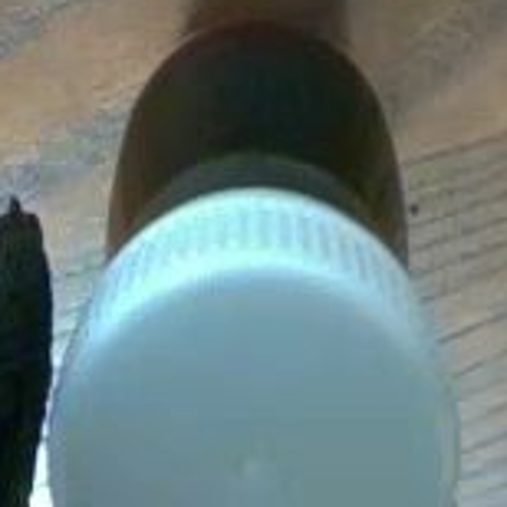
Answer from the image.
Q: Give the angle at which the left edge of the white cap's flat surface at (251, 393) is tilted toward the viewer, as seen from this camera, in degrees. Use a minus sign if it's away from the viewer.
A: 4
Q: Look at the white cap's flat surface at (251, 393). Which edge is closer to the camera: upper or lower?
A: the upper edge
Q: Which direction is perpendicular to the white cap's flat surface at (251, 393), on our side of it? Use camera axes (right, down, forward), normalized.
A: x=0.06, y=0.18, z=-0.98
